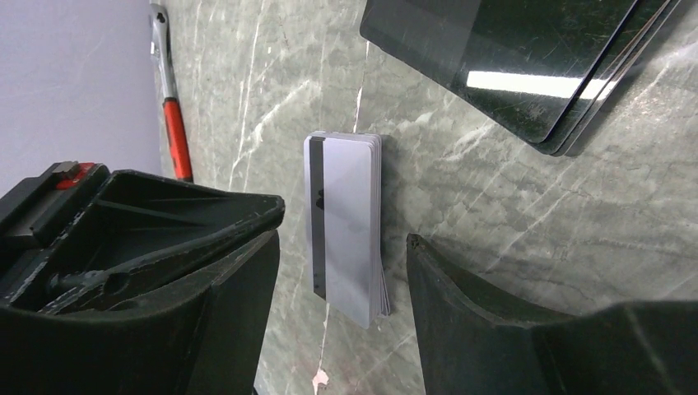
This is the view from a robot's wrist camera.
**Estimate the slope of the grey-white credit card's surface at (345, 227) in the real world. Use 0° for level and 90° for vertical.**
4 degrees

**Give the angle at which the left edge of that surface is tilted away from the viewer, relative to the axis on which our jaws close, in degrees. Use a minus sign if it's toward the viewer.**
47

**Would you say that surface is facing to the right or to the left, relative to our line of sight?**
Left

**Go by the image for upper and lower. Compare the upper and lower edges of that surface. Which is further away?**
Lower

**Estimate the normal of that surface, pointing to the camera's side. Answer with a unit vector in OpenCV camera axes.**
(-0.75, 0.16, -0.64)

